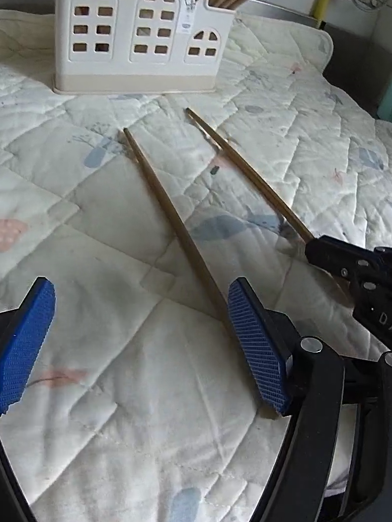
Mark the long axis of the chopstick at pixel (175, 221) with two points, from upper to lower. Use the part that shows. (123, 129) and (224, 314)
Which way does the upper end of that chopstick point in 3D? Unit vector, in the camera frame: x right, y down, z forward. x=-0.44, y=-0.81, z=0.39
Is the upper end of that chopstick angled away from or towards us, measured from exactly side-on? away from us
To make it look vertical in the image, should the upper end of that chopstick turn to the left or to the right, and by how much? turn it 29 degrees to the right
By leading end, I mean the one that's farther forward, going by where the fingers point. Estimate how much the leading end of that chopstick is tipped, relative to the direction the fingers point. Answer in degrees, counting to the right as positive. -24
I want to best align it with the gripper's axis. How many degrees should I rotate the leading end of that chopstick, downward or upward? turn it 34 degrees downward
